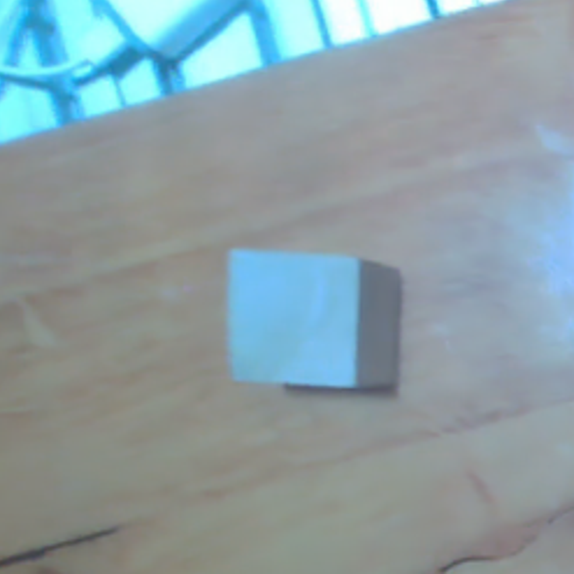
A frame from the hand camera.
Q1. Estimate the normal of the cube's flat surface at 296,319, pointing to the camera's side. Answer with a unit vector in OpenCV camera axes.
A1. [-0.36, -0.03, -0.93]

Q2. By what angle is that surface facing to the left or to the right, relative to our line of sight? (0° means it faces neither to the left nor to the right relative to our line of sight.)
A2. To the left by 21 deg.

